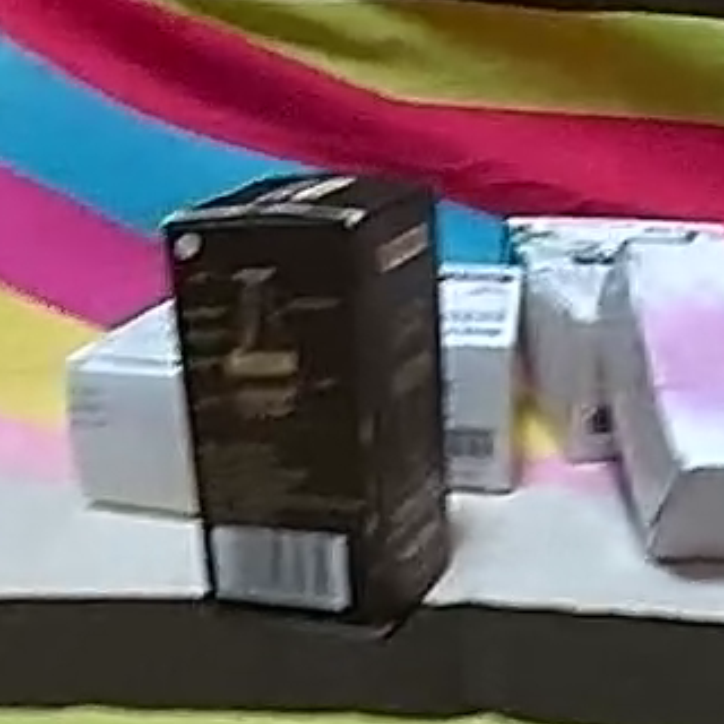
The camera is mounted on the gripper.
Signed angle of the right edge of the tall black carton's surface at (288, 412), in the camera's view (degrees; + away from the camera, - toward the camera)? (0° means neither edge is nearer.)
-19

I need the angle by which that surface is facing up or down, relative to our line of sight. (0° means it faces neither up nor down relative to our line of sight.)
Down by 19°

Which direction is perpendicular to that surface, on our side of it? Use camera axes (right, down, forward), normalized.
x=-0.27, y=0.27, z=-0.92

